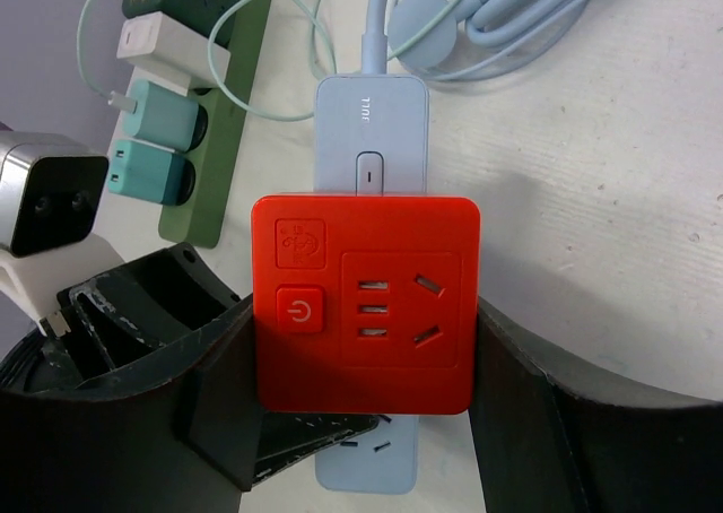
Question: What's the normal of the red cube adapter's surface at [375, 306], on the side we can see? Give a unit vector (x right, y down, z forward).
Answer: (-0.06, 0.08, -0.99)

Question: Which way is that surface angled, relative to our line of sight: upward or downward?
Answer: Down

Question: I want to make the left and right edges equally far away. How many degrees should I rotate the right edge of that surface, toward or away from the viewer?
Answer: Turn it 2 degrees away from the viewer

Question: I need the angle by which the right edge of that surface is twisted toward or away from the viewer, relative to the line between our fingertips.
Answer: 2 degrees toward

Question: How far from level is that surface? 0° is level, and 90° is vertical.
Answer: 35 degrees

